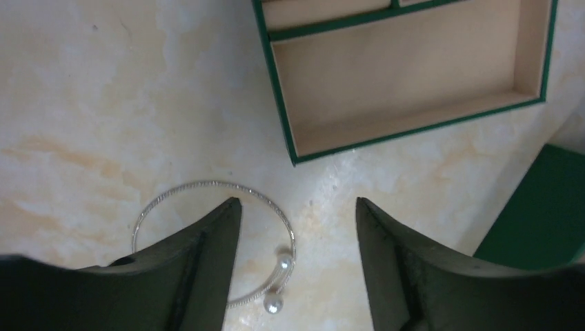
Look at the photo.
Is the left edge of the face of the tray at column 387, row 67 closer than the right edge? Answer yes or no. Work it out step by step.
Normal (right, down, forward): x=0.11, y=0.36, z=-0.93
Result: yes
